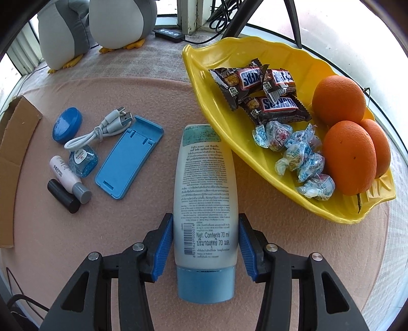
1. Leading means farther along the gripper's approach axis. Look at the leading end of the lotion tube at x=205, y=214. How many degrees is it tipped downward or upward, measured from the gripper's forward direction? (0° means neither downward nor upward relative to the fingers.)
57° up.
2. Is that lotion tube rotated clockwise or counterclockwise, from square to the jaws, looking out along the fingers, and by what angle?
4° CCW.
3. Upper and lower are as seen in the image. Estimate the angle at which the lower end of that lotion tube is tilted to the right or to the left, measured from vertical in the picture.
3° right.
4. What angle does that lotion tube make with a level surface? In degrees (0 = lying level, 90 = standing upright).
4°.
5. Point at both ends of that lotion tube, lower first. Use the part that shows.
x=211, y=303 and x=200, y=123
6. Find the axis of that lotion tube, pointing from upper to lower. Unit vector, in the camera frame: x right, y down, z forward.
x=0.06, y=0.92, z=-0.38
